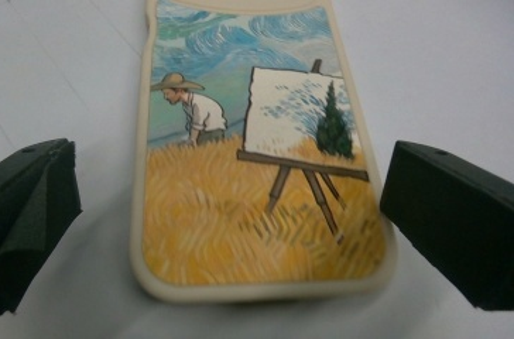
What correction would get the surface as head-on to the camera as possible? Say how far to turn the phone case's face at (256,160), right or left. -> turn it left by 11°
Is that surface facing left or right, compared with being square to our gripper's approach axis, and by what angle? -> right by 4°
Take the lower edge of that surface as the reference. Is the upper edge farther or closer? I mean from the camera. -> farther
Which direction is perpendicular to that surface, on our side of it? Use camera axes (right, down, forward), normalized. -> [0.18, -0.40, -0.90]
